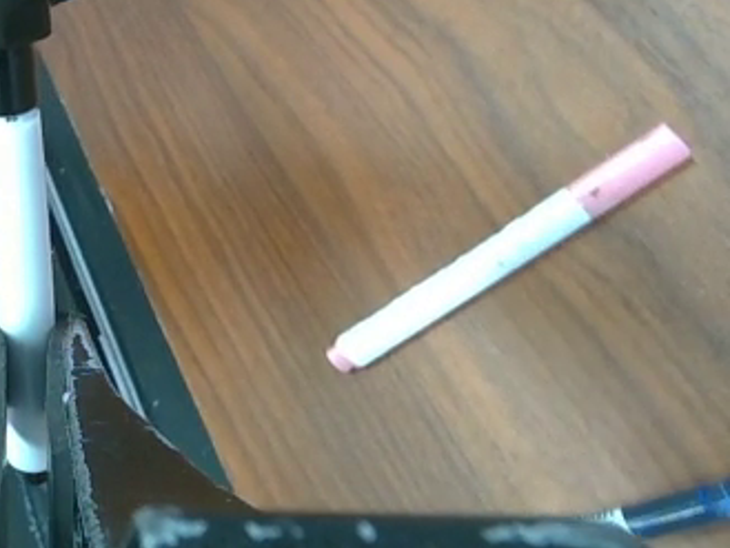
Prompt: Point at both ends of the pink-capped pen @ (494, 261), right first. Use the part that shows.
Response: (682, 140) and (332, 365)

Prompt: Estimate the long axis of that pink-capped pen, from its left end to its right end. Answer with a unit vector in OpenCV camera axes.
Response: (0.78, -0.57, -0.27)

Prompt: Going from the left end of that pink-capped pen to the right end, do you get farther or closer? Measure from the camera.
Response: closer

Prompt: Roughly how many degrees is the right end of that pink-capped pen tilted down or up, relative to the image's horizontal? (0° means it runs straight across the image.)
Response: 33° up

